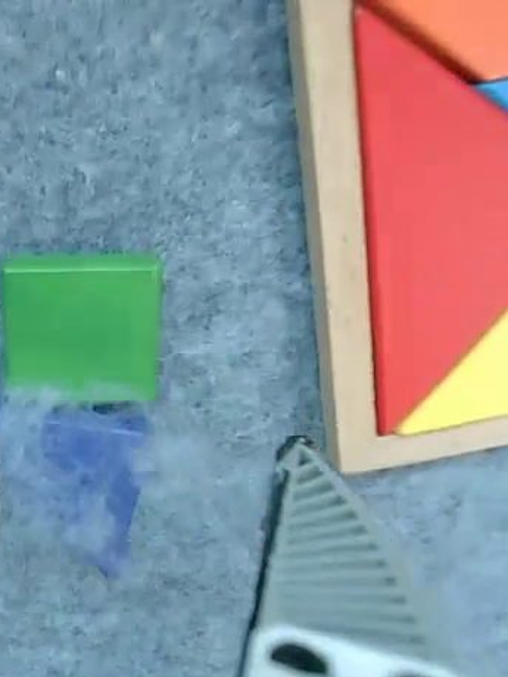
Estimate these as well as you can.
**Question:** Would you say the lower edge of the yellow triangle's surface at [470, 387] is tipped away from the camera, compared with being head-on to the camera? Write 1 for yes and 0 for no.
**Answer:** 1

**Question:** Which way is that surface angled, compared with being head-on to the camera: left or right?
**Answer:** Right

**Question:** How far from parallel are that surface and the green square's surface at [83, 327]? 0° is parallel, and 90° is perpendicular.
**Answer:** 1°

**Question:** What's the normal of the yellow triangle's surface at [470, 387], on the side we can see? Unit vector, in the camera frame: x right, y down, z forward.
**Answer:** [0.25, 0.39, -0.89]

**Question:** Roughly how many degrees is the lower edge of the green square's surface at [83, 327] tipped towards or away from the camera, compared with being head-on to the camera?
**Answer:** Away by 21°

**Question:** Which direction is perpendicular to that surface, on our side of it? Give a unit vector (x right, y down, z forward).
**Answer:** [0.26, 0.37, -0.89]

